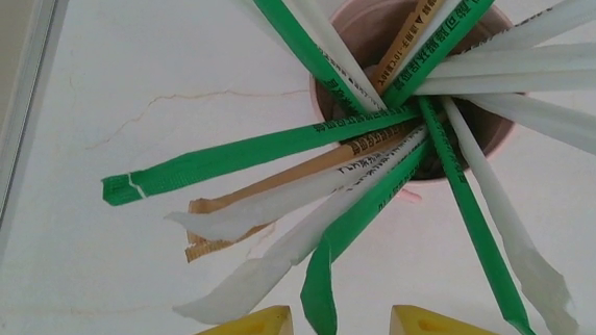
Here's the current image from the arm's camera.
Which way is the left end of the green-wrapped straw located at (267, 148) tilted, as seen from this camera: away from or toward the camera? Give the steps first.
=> Ends: left (102, 193); right (416, 108)
Axis, right to left (right, down, forward): (-0.66, 0.23, -0.72)
Result: toward
